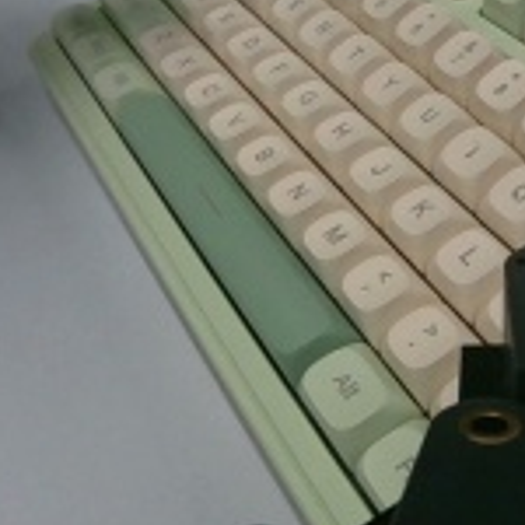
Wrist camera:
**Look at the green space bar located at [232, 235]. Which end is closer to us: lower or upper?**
Lower

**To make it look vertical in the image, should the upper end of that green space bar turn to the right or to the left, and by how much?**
Turn it 36° right

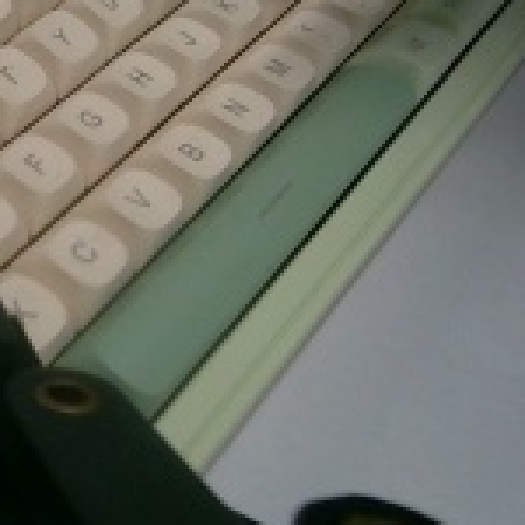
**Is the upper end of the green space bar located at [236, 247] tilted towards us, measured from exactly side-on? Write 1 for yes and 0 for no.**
0

